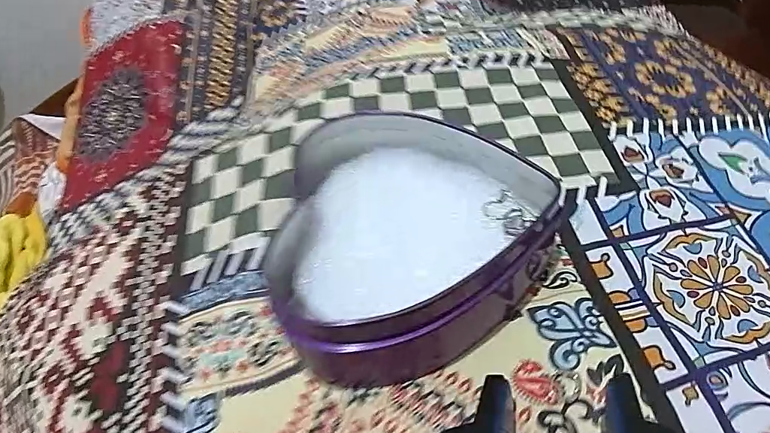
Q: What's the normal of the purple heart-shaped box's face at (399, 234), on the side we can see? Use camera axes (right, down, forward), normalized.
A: [-0.17, -0.71, -0.68]
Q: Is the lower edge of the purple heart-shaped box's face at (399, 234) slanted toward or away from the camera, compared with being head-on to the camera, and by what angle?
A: 44° toward the camera
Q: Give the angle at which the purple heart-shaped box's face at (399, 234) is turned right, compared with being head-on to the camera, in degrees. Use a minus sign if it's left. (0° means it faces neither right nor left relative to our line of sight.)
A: -12
